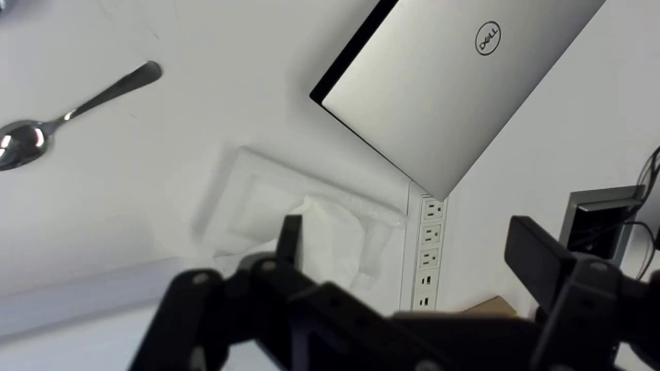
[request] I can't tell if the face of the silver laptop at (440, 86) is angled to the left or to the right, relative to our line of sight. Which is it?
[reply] right
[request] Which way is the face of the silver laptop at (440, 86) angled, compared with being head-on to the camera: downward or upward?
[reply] down
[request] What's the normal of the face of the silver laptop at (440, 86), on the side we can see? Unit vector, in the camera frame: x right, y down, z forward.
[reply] x=0.35, y=0.43, z=-0.83
